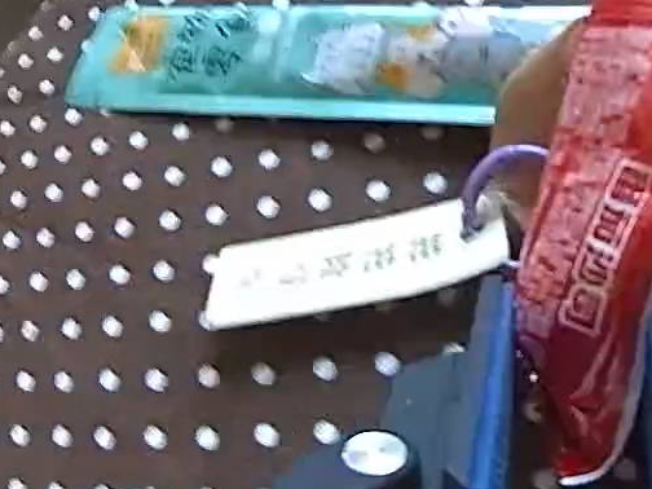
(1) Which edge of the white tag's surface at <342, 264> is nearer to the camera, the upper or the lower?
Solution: Lower
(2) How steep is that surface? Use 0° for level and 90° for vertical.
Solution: 14°
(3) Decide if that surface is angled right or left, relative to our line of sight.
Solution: Left
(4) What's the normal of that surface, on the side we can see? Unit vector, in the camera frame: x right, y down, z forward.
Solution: (-0.36, -0.65, -0.67)
